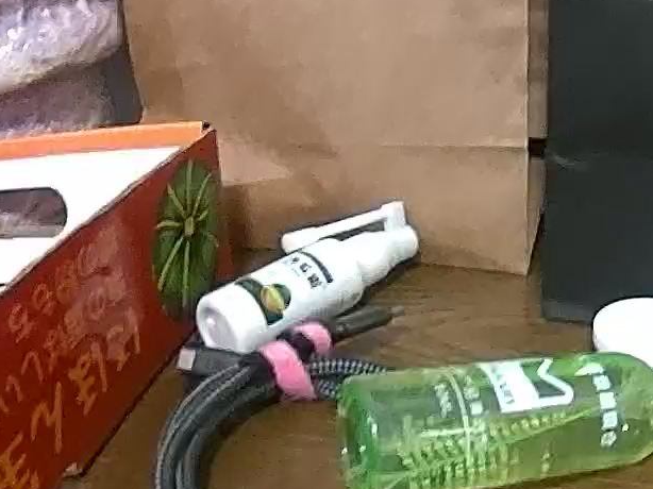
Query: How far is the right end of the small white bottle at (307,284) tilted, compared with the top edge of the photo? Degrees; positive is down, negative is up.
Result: -26
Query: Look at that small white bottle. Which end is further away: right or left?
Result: The right end.
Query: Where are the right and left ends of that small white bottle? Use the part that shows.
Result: (416,233) and (200,337)
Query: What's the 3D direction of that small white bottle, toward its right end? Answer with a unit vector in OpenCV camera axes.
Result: [0.71, -0.31, 0.63]
